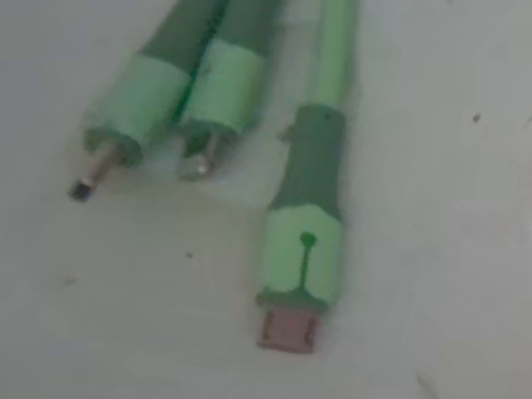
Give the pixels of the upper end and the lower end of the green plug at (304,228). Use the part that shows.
(323,105) and (286,352)

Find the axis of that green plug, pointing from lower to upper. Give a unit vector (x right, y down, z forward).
(0.14, -0.90, 0.41)

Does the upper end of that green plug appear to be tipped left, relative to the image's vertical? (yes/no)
no

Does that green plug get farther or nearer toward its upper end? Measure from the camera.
farther

